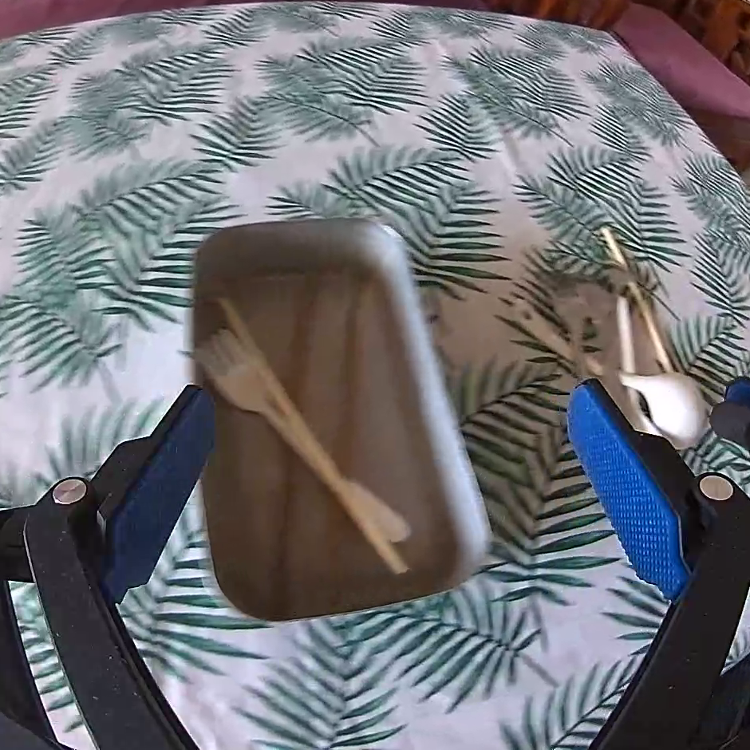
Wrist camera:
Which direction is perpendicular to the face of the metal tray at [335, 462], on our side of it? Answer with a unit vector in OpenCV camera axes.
[0.15, -0.40, -0.90]

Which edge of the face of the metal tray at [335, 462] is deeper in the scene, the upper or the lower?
Upper.

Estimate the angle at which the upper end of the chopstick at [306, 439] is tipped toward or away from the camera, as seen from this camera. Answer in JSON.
{"direction": "away", "degrees": 13}

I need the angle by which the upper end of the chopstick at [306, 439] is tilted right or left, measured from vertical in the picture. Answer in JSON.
{"direction": "left", "degrees": 33}

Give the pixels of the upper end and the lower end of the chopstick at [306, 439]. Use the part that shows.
[222, 295] and [402, 574]

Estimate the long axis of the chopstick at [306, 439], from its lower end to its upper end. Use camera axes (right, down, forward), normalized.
[-0.56, -0.79, 0.24]

